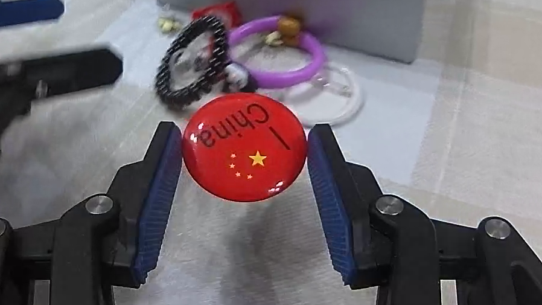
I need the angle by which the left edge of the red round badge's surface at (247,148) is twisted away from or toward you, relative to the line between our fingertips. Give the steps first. Normal (right, down, forward): (0.07, -0.38, -0.92)
Line between the fingertips: (1.00, -0.01, 0.07)
Result: 0°.
